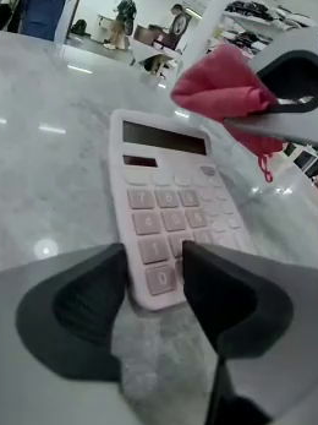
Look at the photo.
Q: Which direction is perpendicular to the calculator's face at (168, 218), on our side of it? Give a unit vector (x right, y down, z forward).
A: (0.47, -0.39, -0.79)
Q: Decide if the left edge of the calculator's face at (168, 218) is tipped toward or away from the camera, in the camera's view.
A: Toward the camera.
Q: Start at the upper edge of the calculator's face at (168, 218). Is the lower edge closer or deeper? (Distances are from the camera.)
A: Closer.
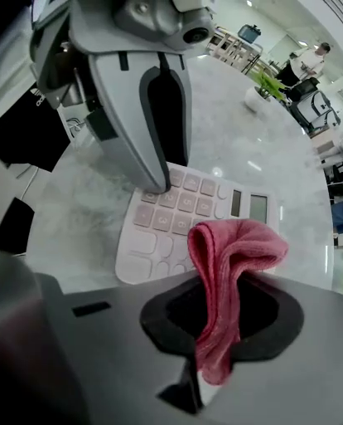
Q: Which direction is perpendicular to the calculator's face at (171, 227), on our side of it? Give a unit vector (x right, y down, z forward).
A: (-0.03, -0.21, -0.98)
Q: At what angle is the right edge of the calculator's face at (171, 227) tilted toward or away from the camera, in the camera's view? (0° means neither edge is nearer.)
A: 2° toward the camera.
